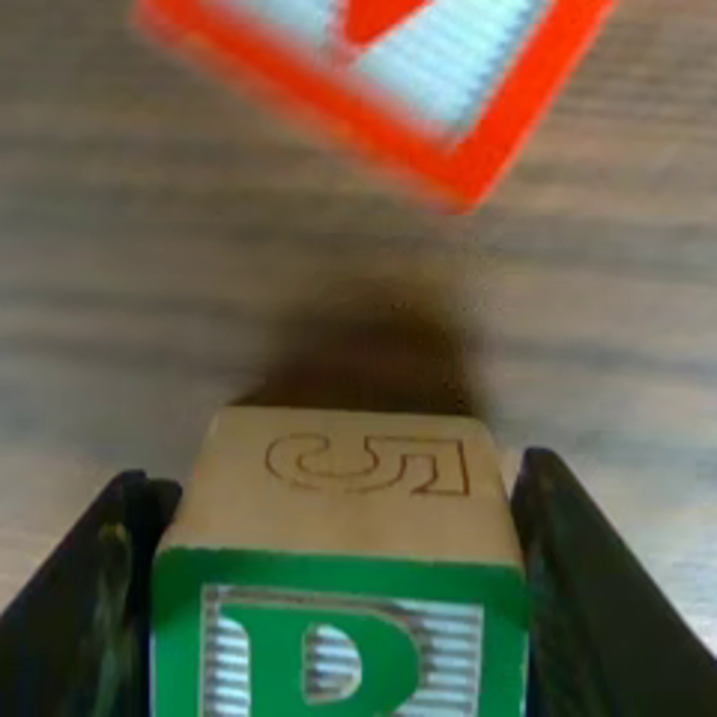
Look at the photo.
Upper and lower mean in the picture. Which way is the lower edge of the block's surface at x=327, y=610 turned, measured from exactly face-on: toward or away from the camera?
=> Away.
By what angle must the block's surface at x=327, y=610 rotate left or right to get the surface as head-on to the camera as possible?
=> Turn it 2 degrees right.
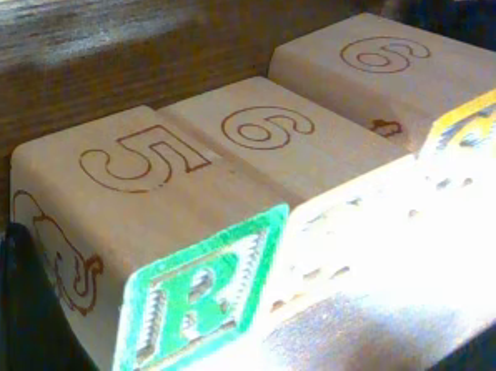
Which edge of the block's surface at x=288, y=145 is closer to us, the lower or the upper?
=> Lower.
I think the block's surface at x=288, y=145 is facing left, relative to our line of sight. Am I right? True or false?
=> False.
